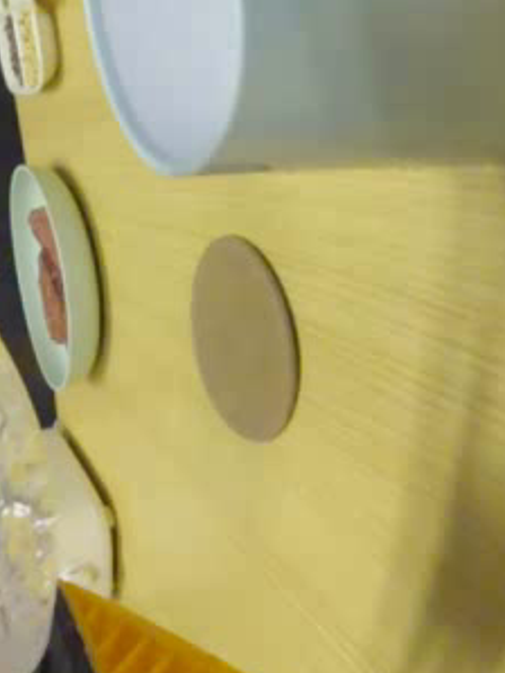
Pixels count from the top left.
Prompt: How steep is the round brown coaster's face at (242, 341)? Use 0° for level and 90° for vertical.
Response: 0 degrees

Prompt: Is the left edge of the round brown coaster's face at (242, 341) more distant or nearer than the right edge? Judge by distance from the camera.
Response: more distant

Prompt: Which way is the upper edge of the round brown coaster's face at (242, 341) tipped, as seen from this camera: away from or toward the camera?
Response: toward

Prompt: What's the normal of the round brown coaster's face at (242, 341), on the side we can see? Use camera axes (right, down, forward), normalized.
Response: (-0.86, 0.12, -0.50)

